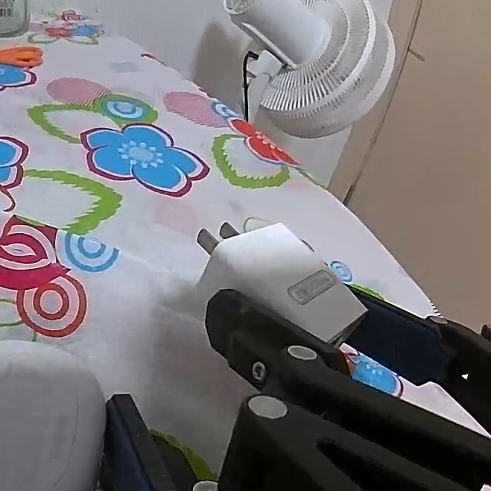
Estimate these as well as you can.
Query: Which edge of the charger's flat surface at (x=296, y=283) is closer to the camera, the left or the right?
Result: Left.
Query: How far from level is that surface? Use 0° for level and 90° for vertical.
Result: 4 degrees.
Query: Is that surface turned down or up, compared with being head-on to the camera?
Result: Up.
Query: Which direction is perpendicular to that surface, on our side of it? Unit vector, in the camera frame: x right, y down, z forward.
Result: [0.39, -0.67, -0.62]
